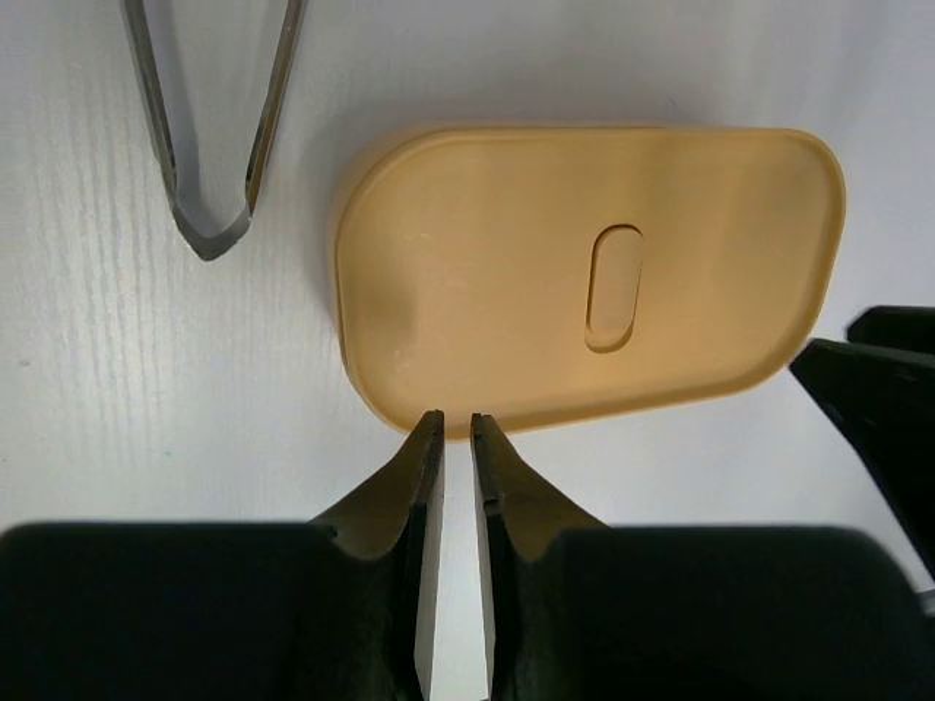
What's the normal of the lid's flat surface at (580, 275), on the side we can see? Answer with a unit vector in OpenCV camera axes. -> x=0.32, y=0.39, z=-0.86
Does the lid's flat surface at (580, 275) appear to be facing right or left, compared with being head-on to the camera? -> Right
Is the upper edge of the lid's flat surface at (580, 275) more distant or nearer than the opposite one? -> Nearer
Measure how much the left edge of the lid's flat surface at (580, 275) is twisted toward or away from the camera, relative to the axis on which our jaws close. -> 19 deg toward
